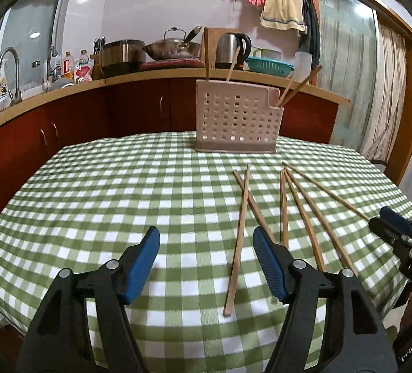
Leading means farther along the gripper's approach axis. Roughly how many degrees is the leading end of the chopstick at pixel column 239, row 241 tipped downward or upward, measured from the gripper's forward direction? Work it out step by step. Ends: upper column 248, row 163; lower column 225, row 317
Axis, lower to upper (right, down, forward): x=0.24, y=-0.60, z=0.77
Fingers: x=0.00, y=-0.27, z=0.96
Result: 22 deg up.
